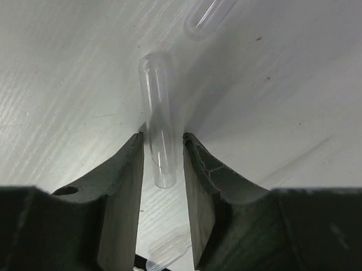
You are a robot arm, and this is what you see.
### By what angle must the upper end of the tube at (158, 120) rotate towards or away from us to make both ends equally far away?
turn it 35° away from us

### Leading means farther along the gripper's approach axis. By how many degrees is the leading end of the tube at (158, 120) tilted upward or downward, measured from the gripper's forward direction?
69° upward

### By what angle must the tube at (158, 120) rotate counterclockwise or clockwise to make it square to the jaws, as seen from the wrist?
turn it 6° clockwise

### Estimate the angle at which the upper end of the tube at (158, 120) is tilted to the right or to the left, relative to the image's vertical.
8° to the left

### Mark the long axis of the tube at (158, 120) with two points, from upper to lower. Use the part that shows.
(149, 54) and (167, 187)

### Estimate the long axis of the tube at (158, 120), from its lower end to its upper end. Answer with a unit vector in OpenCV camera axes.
(-0.07, -0.80, -0.59)

